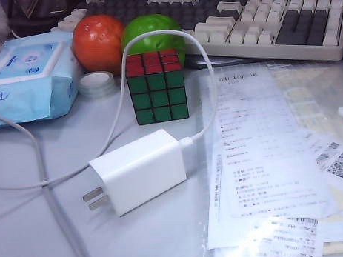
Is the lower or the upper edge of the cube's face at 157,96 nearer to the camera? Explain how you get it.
Normal (right, down, forward): [0.08, 0.52, -0.85]
Result: the upper edge
